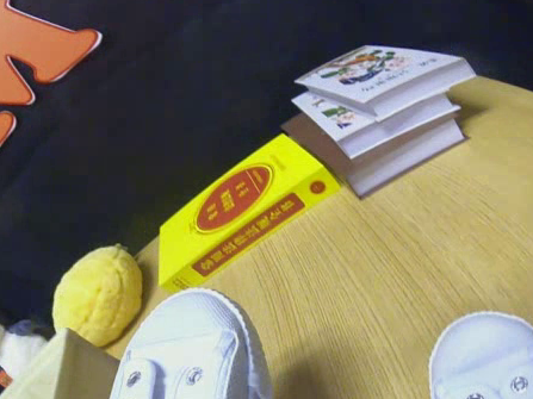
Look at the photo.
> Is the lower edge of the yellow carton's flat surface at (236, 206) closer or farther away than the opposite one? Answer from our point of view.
Closer.
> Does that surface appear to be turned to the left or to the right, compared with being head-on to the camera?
To the left.
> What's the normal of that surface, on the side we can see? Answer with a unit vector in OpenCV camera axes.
x=-0.61, y=-0.66, z=-0.43
